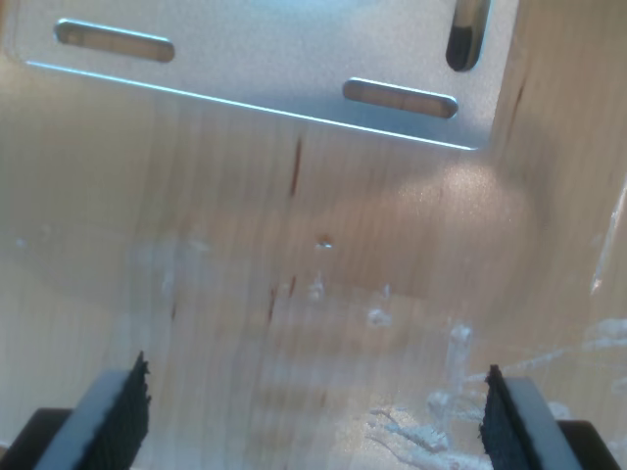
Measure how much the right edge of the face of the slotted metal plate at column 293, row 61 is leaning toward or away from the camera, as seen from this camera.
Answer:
Toward by 2 deg.
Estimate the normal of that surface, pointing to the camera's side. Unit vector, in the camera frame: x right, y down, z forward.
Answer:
x=-0.01, y=0.18, z=-0.98
